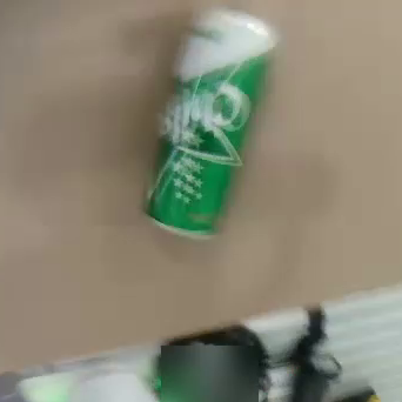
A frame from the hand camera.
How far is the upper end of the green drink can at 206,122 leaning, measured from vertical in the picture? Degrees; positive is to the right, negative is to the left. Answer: 16
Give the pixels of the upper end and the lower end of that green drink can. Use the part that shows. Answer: 242,13 and 178,234
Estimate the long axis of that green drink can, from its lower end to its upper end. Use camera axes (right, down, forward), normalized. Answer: (0.23, -0.93, -0.30)
